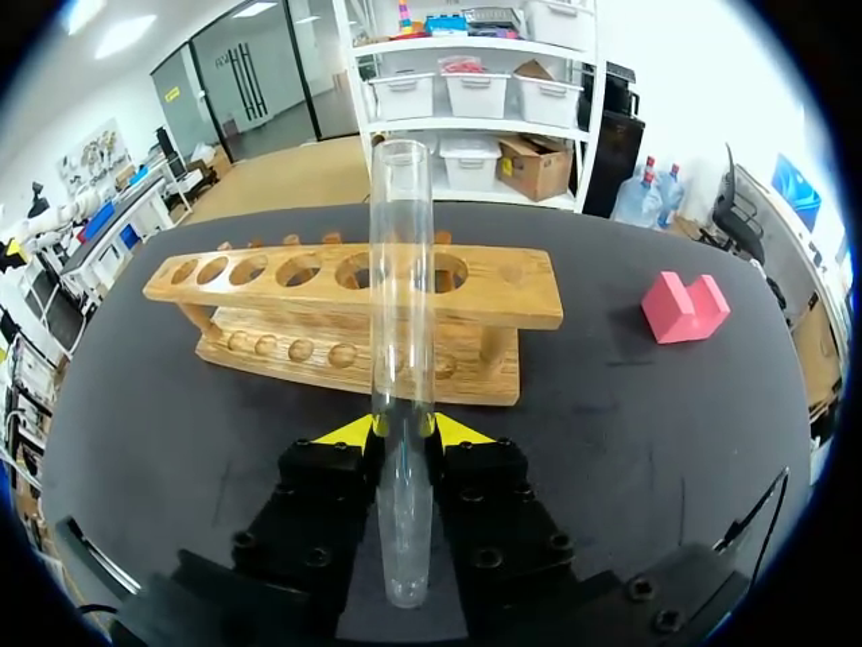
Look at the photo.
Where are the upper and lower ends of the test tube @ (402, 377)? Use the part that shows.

(401, 140) and (409, 607)

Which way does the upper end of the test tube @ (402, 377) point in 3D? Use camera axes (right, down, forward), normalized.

(-0.02, -1.00, 0.07)

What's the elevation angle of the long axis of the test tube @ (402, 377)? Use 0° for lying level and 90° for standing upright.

31°

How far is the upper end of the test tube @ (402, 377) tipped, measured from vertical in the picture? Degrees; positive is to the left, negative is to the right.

1

